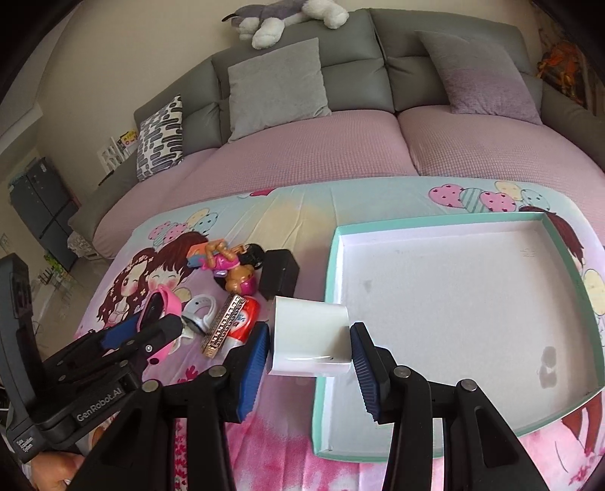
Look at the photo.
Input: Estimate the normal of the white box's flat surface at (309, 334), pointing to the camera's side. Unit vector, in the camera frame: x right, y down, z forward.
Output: (0.21, -0.58, -0.79)
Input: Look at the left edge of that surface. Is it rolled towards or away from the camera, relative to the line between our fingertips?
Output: Towards
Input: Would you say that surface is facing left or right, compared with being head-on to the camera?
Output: Right
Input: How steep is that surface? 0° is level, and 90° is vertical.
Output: 31°
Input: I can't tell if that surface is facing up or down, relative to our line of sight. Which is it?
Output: Up
